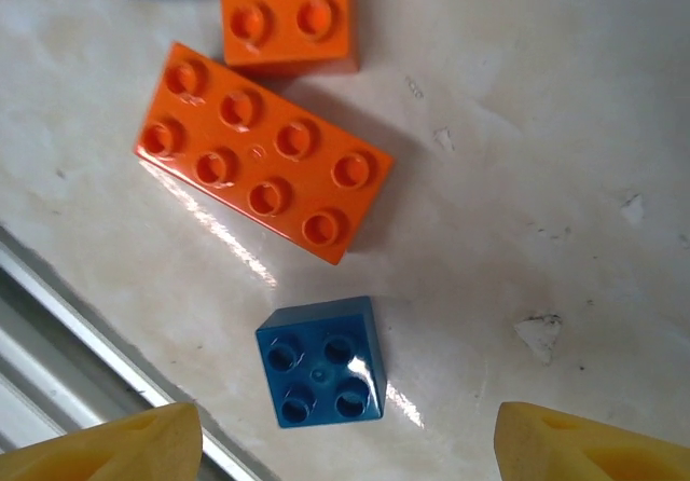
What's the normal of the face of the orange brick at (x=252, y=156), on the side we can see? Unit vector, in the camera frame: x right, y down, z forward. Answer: x=-0.14, y=0.13, z=-0.98
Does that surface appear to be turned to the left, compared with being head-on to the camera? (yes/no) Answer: Yes
